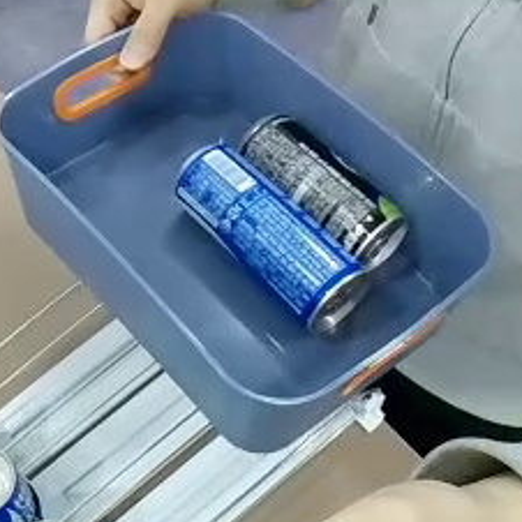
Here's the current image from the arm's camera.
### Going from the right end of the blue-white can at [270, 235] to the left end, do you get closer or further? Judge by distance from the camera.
Further.

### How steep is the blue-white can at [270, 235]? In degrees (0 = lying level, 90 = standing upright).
1°.

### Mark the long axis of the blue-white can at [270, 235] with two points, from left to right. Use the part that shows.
[186, 161] and [350, 312]

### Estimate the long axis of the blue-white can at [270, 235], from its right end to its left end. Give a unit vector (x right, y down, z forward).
x=-0.67, y=-0.65, z=0.37

